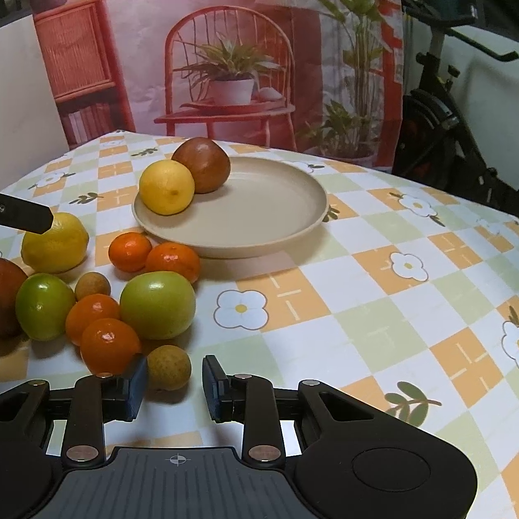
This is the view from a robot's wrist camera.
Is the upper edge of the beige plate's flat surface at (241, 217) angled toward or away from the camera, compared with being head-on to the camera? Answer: Away.
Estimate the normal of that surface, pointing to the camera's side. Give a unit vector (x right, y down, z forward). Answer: x=0.03, y=-0.76, z=-0.65
